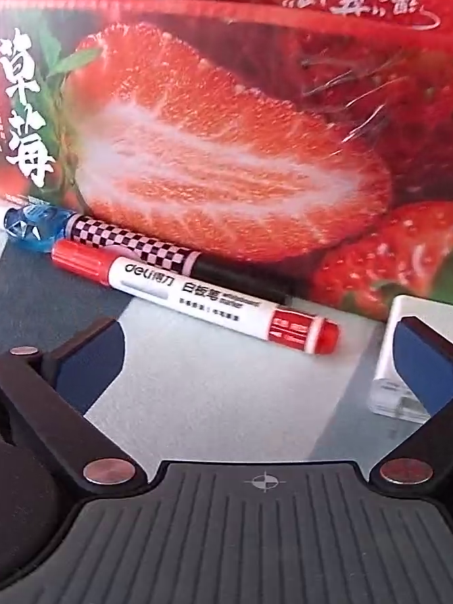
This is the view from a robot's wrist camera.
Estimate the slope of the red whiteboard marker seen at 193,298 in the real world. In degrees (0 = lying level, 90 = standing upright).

1 degree.

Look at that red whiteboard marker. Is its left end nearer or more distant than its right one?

More distant.

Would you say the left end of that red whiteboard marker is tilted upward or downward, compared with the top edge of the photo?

Up.

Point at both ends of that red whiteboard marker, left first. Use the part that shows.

53,247 and 337,342

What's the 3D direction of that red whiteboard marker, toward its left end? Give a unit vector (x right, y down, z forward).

x=-0.90, y=-0.29, z=0.33

